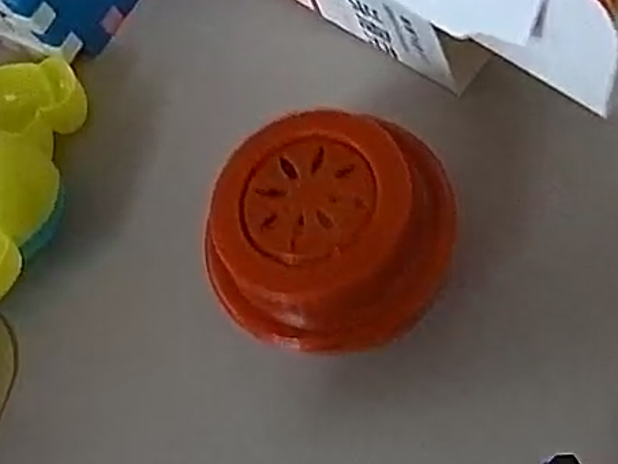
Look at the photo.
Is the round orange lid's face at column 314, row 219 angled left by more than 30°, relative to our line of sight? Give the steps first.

Normal (right, down, forward): x=-0.27, y=-0.36, z=-0.89
Result: No.

